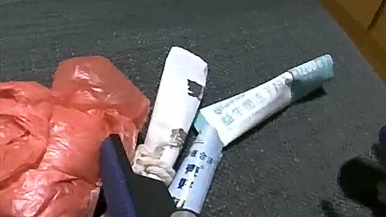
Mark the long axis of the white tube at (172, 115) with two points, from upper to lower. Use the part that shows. (193, 51) and (149, 178)
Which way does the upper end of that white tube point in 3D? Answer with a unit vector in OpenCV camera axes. x=0.21, y=-0.73, z=0.65
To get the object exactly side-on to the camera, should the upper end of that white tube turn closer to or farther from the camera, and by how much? turn it 40° closer to the camera
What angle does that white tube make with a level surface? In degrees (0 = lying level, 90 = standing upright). 0°
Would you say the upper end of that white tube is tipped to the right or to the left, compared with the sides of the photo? to the right
